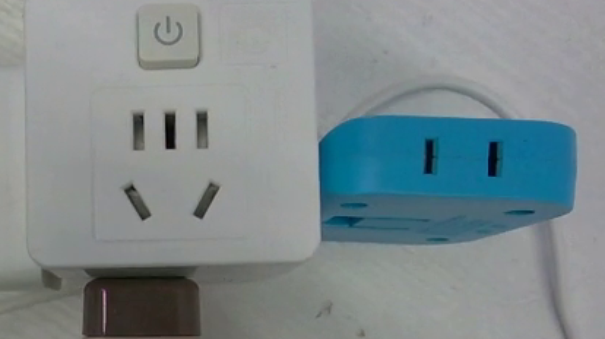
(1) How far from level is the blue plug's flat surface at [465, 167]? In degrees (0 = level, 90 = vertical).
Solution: 7°
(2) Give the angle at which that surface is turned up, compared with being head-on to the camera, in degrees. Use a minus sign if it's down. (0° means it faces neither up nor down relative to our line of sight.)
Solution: 8
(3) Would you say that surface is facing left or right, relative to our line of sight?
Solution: right
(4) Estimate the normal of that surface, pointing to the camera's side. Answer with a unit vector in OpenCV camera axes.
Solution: [0.25, -0.14, -0.96]
